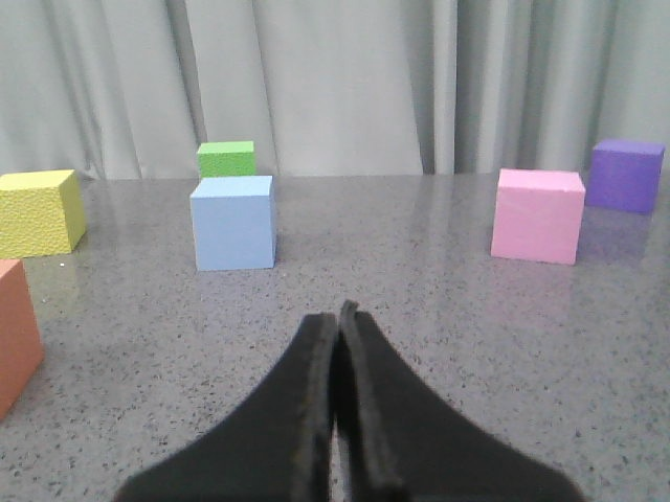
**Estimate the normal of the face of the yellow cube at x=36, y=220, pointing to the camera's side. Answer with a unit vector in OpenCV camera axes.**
(0.26, 0.36, -0.90)

